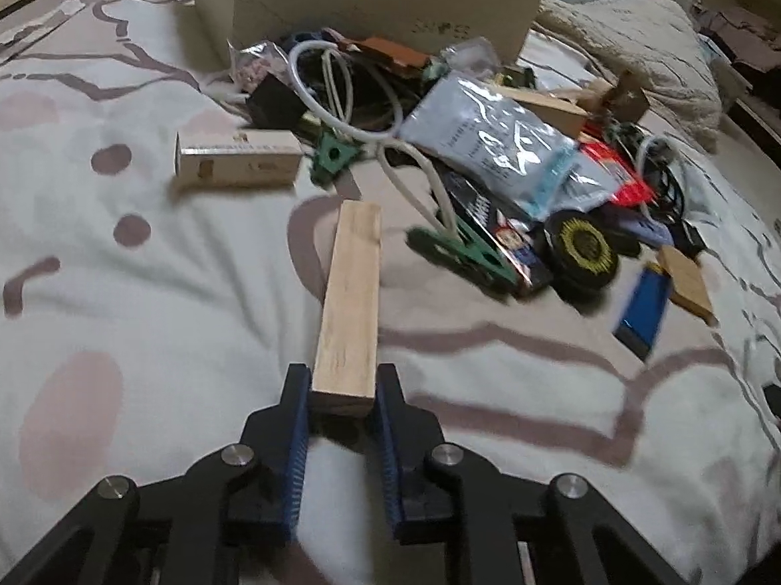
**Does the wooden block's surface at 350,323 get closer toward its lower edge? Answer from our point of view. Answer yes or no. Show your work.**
Normal (right, down, forward): (0.16, -0.70, -0.70)
Result: yes

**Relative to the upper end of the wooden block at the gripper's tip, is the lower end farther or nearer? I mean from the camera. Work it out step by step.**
Ends: lower 341,417; upper 360,201
Axis, upper to lower (right, down, forward): (0.01, 0.71, -0.70)
Result: nearer

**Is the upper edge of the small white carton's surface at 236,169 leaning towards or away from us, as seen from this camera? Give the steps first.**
Normal (right, down, forward): (0.45, 0.73, -0.51)
Result: towards us

